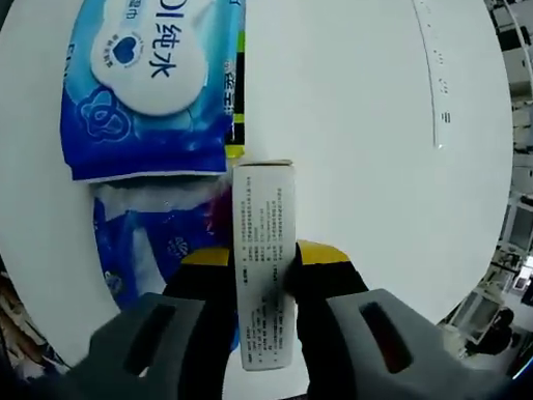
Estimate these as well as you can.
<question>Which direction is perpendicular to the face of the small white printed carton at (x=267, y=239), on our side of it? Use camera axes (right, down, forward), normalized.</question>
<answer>[0.12, 0.04, -0.99]</answer>
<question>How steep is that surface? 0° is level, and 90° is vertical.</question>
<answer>14 degrees.</answer>
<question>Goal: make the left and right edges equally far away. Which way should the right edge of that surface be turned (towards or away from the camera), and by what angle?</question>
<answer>Turn it 7 degrees towards the camera.</answer>
